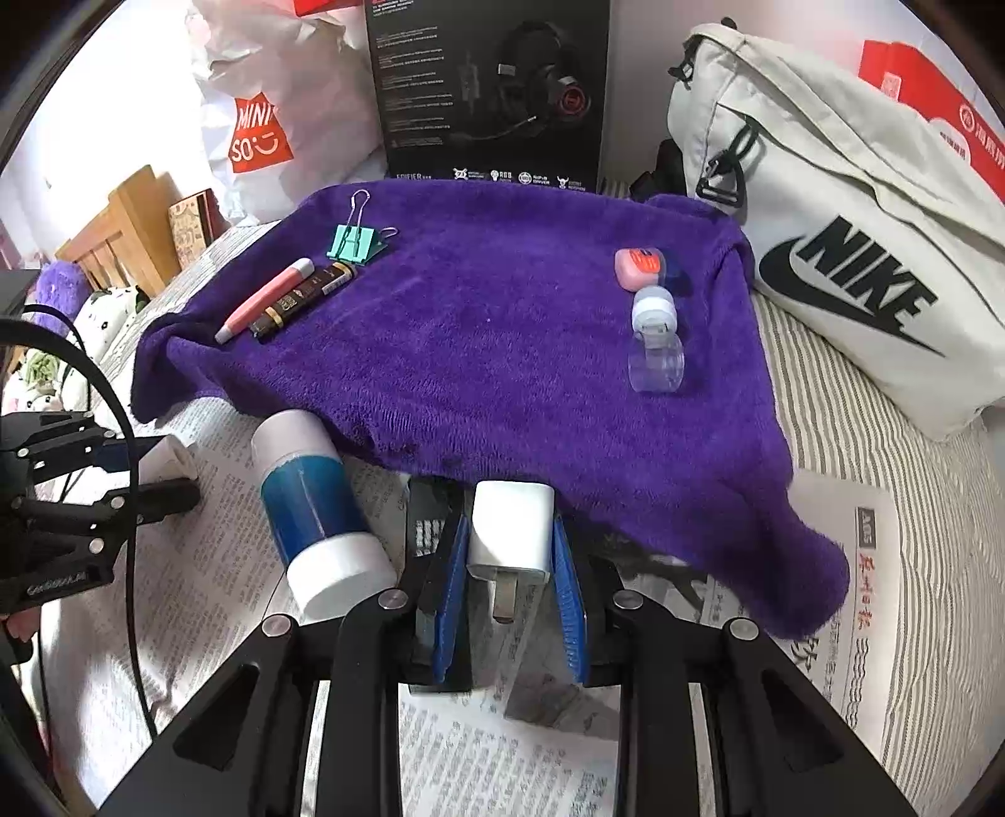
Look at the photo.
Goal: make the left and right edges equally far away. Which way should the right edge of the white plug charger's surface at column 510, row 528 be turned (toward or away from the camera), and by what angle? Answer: turn it away from the camera by 5°
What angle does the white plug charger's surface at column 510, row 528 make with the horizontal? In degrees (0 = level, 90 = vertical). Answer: 3°
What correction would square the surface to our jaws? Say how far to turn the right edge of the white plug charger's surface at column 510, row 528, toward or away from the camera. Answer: turn it away from the camera by 5°
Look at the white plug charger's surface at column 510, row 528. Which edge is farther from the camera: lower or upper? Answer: the upper edge
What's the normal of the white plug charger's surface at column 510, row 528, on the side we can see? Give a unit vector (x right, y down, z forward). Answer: x=-0.11, y=-0.55, z=-0.83
